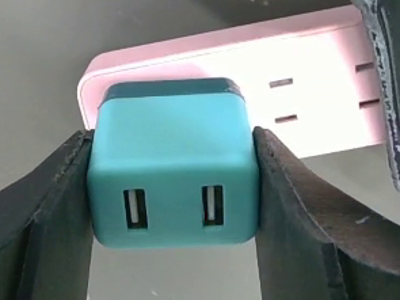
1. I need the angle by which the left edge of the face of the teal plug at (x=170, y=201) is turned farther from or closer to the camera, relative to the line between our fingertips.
0°
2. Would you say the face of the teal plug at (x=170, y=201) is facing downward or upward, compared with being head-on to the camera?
Down
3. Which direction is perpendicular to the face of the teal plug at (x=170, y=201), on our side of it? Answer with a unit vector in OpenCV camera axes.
x=0.03, y=0.43, z=-0.90
